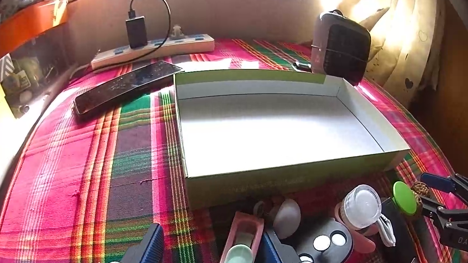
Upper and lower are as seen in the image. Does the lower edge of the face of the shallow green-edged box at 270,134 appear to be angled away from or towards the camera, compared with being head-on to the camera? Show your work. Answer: Normal (right, down, forward): [0.10, -0.75, -0.65]
Result: towards
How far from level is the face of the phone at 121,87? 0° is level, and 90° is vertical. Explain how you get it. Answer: Normal (right, down, forward): [0.08, -0.77, -0.63]
Up: [0.09, -0.77, -0.64]
Result: 1 degree
